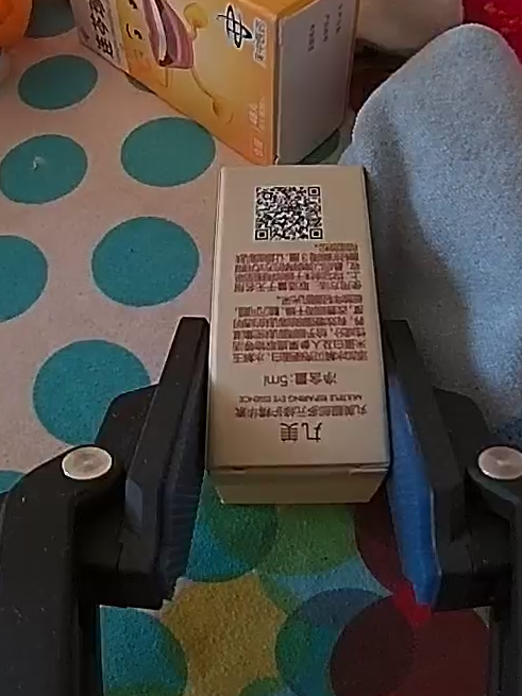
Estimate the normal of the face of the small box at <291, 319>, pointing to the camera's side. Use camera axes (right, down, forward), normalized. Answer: x=-0.09, y=-0.39, z=-0.92
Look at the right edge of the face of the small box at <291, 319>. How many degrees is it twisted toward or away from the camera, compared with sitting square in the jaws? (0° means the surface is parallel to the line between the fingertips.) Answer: 3° toward
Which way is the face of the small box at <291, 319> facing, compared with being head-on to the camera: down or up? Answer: up
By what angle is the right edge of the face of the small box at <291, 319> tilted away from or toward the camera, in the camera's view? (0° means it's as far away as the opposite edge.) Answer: 3° toward
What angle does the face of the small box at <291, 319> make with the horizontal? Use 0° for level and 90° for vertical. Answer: 5°
